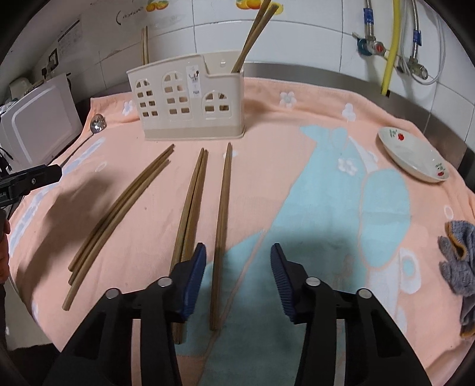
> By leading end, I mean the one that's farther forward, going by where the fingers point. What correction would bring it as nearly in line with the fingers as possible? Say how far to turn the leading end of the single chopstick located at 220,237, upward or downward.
turn it 33 degrees down
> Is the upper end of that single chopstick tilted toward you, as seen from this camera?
no
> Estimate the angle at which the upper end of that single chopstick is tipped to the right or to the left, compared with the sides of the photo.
5 degrees right
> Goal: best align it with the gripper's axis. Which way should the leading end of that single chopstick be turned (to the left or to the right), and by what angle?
turn it 2 degrees left
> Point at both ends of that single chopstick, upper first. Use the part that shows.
230,143 and 213,331
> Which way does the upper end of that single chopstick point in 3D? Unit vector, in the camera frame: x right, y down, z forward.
(0.03, -0.71, 0.71)
